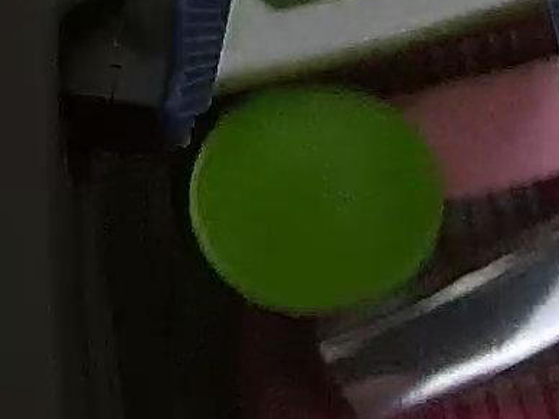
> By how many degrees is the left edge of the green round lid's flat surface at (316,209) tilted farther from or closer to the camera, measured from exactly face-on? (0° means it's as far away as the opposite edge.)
closer by 5°
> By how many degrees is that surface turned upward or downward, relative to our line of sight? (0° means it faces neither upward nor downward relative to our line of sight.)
down by 5°
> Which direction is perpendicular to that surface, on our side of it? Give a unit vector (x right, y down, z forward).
x=0.04, y=0.09, z=-1.00
